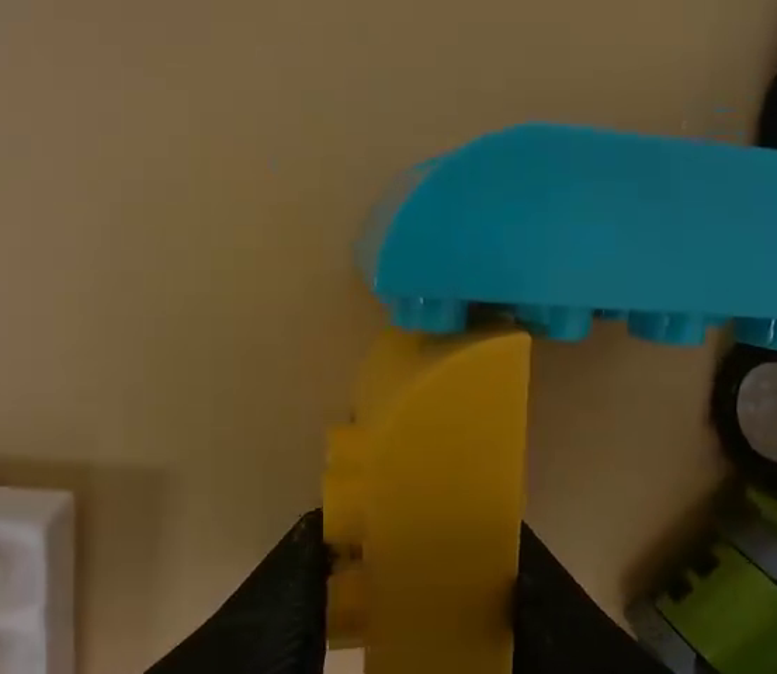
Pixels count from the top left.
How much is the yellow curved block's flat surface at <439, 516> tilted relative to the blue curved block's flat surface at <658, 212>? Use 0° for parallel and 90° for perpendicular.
4°
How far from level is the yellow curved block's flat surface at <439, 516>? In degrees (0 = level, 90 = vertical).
7°
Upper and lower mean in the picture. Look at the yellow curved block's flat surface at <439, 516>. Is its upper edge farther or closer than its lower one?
Closer
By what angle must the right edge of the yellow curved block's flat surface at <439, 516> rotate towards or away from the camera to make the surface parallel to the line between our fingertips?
Turn it 2° towards the camera
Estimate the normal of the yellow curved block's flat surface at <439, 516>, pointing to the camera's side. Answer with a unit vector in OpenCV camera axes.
[0.01, 0.15, -0.99]
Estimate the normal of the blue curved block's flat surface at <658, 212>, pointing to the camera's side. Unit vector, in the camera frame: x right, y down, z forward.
[0.08, 0.16, -0.98]
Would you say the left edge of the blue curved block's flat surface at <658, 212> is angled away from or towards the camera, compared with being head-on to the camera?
Towards
